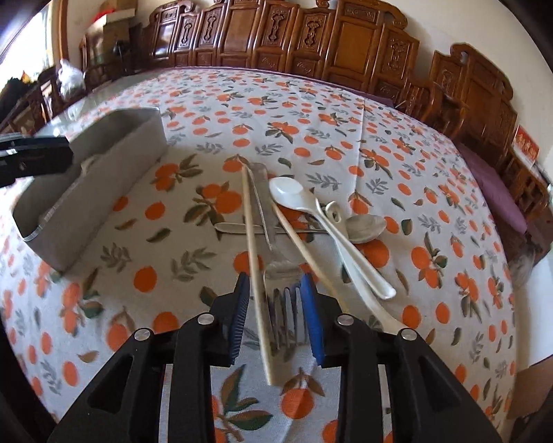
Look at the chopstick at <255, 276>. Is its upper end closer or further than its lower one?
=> Further.
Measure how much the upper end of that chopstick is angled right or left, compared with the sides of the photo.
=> Left by 7°.
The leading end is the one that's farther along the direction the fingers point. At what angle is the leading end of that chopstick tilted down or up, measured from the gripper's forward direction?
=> Up by 40°.
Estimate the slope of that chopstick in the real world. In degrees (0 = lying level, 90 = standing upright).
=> 1°.
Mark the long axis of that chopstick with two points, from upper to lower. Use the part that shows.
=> <243, 165> and <272, 385>
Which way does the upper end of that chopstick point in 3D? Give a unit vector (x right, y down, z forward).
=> [-0.16, -0.79, 0.59]
